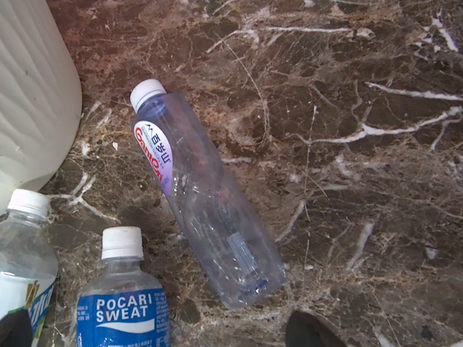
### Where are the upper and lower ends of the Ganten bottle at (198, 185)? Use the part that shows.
(143, 80) and (258, 301)

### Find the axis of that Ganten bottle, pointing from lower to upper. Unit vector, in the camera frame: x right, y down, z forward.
x=-0.50, y=-0.85, z=0.17

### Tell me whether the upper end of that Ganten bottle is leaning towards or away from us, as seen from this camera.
Away

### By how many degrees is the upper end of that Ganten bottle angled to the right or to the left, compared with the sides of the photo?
Left by 28°

